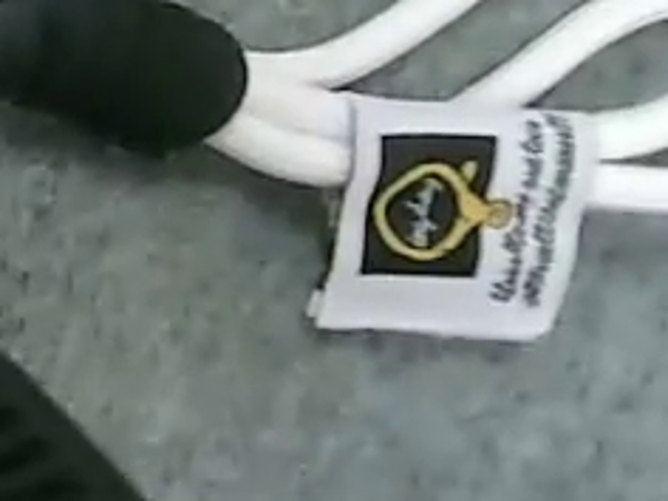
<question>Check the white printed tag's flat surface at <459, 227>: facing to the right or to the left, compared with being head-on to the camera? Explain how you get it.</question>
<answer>Normal (right, down, forward): (0.47, 0.30, -0.83)
Result: Right</answer>
